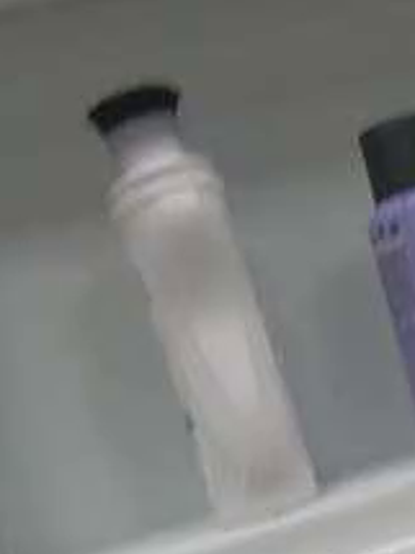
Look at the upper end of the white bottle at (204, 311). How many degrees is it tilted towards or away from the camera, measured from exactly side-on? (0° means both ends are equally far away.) away by 5 deg
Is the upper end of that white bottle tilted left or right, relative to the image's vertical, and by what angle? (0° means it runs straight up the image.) left by 18 deg
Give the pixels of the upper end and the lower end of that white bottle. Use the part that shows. (132, 89) and (271, 515)
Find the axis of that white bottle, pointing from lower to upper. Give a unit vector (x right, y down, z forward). [-0.29, -0.95, 0.12]
